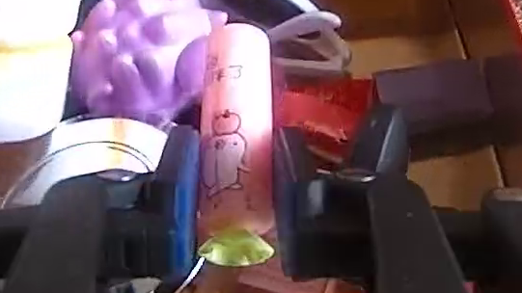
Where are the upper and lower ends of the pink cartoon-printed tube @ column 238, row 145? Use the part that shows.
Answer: column 241, row 24 and column 234, row 265
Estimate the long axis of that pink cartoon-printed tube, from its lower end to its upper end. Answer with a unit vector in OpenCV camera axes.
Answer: x=0.00, y=-0.85, z=0.52
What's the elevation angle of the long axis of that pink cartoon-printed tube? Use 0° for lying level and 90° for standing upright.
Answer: 4°
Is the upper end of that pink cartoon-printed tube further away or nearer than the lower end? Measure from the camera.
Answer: further away
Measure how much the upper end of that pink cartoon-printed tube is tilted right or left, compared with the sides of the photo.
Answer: 2° right
